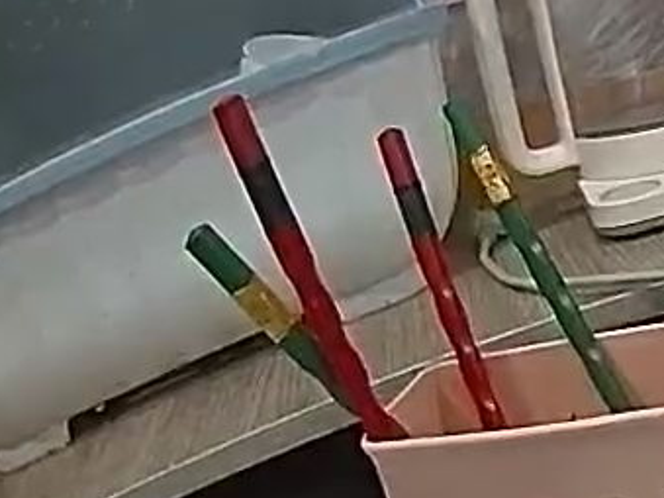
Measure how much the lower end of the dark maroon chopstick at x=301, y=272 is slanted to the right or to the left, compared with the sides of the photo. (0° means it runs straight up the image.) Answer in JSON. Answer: {"direction": "right", "degrees": 25}
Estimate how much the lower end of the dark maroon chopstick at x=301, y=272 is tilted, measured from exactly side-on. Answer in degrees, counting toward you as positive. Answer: -6
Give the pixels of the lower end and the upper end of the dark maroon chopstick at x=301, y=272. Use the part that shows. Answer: x=387, y=446 and x=224, y=96
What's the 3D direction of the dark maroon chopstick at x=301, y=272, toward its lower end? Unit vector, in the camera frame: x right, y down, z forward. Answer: [0.45, 0.89, 0.10]
